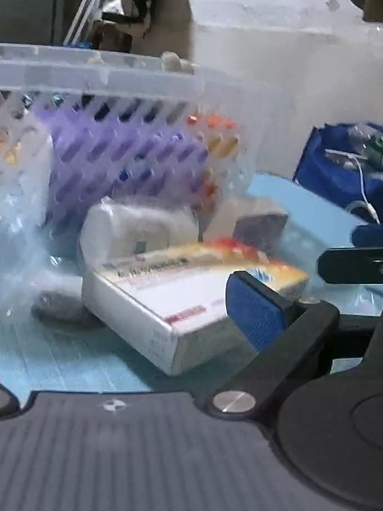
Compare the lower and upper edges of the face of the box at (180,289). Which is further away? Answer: Upper
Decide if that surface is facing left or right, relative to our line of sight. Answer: Right
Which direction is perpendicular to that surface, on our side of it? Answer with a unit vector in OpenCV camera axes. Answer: x=0.18, y=-0.89, z=-0.42
